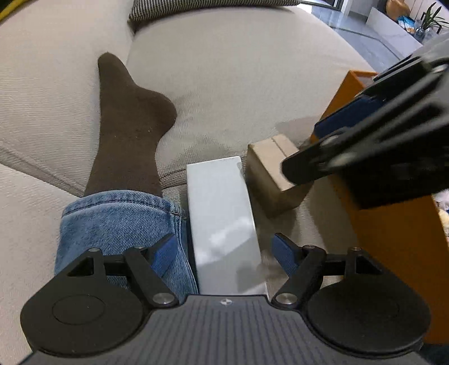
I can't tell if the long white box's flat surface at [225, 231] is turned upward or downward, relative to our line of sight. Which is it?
Upward
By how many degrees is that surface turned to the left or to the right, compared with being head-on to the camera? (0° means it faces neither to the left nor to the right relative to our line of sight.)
To the left by 1 degree
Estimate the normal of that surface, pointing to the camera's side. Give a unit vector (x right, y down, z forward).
(-0.03, -0.43, -0.90)
